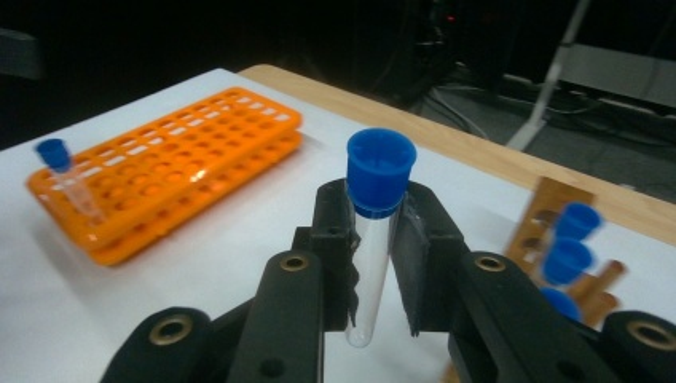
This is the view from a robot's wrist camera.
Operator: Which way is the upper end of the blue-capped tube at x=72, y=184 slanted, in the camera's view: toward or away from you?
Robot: Toward.
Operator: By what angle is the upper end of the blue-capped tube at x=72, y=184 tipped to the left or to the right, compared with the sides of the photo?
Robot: Left by 32°.
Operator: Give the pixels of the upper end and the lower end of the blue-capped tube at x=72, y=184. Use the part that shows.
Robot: x=44, y=140 and x=97, y=224
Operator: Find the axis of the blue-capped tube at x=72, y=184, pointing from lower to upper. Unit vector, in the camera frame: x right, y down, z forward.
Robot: x=0.12, y=-0.67, z=-0.73
